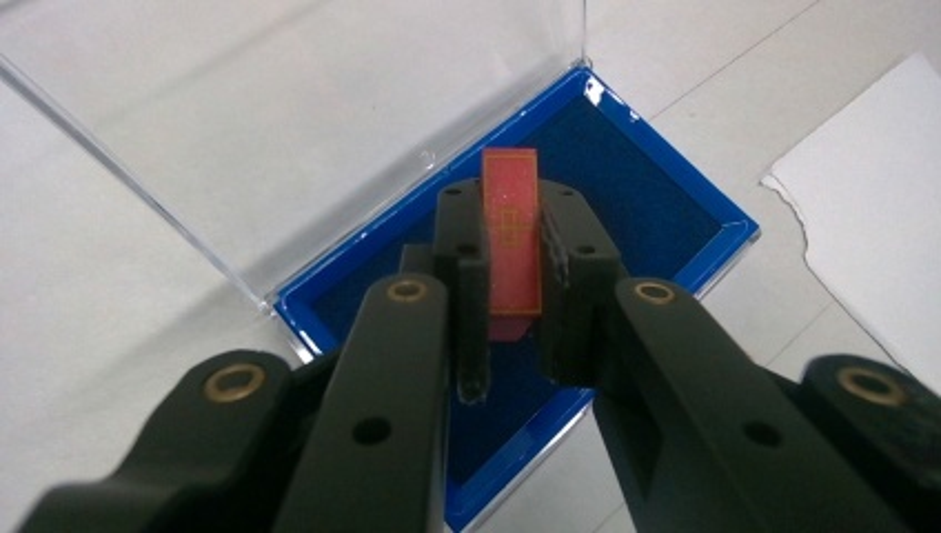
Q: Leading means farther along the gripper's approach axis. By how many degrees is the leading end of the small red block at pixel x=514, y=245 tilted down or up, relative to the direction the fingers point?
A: 62 degrees up
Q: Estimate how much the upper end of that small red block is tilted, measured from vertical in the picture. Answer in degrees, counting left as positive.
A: 2
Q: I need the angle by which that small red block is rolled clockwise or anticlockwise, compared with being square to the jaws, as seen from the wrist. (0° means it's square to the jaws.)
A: 1 degree anticlockwise
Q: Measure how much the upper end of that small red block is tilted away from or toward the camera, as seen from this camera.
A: 14 degrees away
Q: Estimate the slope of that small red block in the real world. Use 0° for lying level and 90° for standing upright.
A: 6 degrees
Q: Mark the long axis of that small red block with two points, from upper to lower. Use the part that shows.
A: x=510, y=148 and x=518, y=340
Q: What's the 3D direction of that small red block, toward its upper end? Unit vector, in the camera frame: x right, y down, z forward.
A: x=-0.02, y=-0.98, z=0.19
